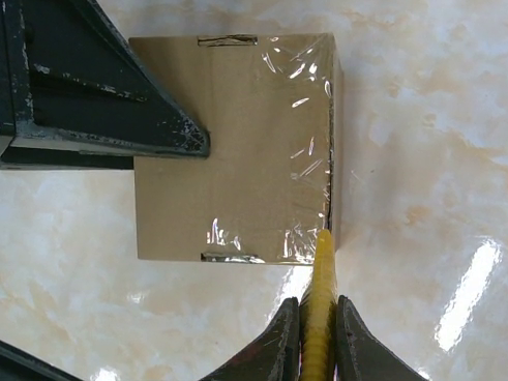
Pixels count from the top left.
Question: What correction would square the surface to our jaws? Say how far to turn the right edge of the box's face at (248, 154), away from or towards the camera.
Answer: Turn it away from the camera by 7°.

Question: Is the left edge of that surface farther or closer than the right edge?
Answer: Farther.

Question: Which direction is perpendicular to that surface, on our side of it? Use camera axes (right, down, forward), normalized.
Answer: (-0.29, -0.02, -0.96)

